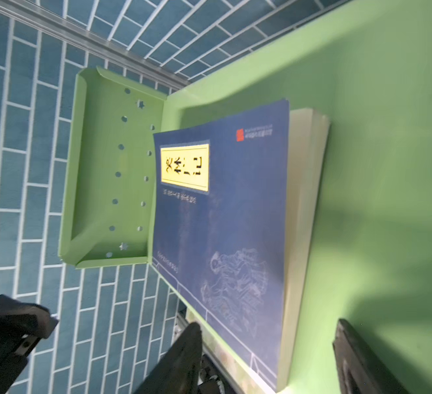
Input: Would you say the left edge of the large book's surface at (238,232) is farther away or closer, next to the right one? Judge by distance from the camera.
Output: farther away
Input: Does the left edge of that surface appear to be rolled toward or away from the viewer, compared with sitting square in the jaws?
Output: away
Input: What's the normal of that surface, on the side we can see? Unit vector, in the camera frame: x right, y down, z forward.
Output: x=-0.87, y=0.02, z=-0.50
